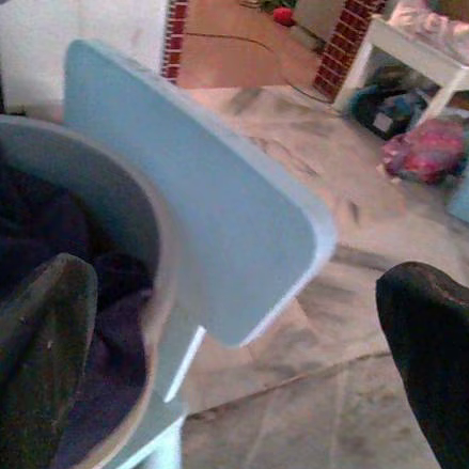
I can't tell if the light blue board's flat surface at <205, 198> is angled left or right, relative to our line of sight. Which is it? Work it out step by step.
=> Normal (right, down, forward): x=-0.64, y=0.24, z=-0.73
Result: Left.
